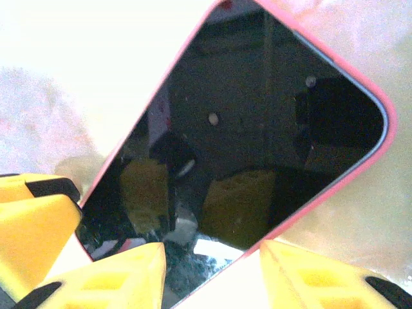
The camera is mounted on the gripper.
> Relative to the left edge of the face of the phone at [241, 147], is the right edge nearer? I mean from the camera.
yes
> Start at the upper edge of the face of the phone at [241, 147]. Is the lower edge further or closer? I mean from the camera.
further
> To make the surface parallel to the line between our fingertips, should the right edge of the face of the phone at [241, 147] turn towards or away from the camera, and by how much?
turn it away from the camera by 24°
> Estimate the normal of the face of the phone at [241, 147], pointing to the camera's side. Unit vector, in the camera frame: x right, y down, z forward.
(-0.41, 0.16, -0.90)
